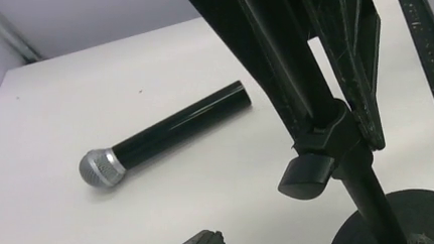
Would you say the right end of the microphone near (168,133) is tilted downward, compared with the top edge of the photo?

nope

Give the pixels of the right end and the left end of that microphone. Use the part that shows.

(246,92) and (83,178)

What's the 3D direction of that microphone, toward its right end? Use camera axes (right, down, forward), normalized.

(0.87, -0.49, 0.02)

